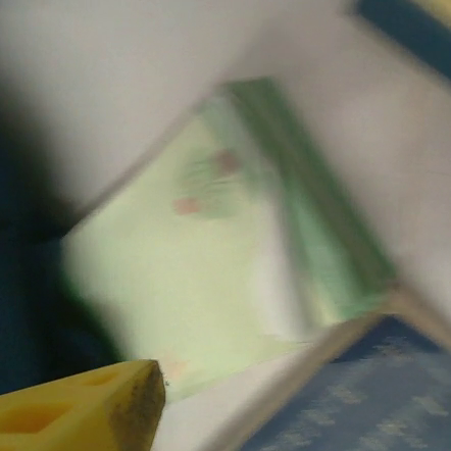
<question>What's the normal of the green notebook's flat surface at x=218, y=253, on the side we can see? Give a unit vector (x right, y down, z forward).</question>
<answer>(-0.53, 0.25, -0.81)</answer>
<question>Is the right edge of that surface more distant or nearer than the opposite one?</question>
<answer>Nearer</answer>
